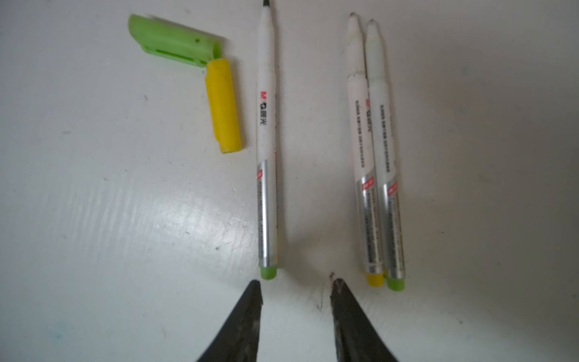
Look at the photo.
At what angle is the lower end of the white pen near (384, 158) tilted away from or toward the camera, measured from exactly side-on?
2° away from the camera
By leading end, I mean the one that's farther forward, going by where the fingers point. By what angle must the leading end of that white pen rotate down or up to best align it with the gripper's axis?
turn it 66° down
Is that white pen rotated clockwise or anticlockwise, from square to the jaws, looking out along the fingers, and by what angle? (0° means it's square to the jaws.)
7° anticlockwise
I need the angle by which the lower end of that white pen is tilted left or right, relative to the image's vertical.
5° right
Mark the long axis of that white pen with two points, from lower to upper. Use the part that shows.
(396, 290) and (372, 19)
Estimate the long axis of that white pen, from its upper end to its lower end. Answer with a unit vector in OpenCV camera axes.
[0.12, 0.99, 0.08]
